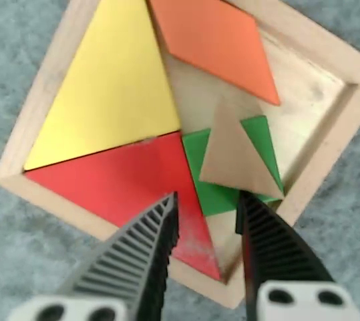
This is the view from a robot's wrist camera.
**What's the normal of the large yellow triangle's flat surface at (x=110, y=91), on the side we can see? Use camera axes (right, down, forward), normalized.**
(-0.15, 0.22, -0.96)

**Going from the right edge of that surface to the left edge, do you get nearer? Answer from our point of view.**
No

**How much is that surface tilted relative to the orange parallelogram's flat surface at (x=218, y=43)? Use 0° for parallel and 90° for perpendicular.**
3 degrees

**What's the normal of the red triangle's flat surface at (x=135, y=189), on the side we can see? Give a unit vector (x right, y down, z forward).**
(-0.13, 0.23, -0.97)

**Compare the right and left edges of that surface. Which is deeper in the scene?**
Left

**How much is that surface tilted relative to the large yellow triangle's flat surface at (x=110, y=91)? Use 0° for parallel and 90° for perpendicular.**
2 degrees

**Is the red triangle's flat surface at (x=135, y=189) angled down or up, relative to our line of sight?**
Down

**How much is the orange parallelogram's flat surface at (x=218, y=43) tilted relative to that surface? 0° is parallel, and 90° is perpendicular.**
2 degrees

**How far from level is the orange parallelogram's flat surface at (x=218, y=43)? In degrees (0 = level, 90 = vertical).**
3 degrees

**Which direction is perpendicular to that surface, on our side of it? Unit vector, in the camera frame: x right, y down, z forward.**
(-0.11, 0.21, -0.97)

